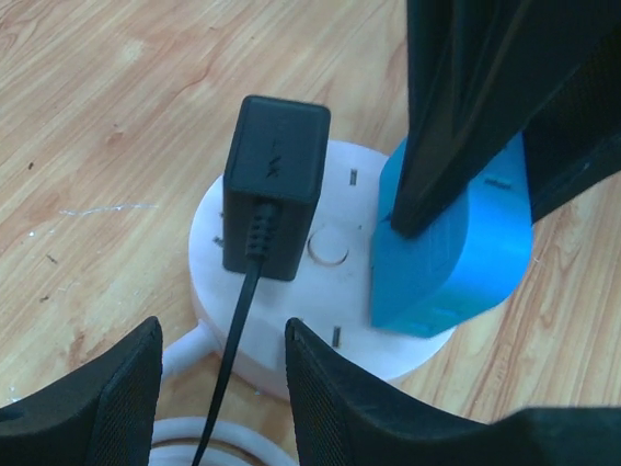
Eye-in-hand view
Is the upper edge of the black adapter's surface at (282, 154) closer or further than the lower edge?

further

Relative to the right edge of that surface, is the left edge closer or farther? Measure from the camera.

closer

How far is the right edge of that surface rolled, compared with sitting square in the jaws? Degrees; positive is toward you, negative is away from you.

-1

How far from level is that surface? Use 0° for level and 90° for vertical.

3 degrees

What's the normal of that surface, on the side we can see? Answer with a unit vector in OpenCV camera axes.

x=0.17, y=-0.49, z=-0.86

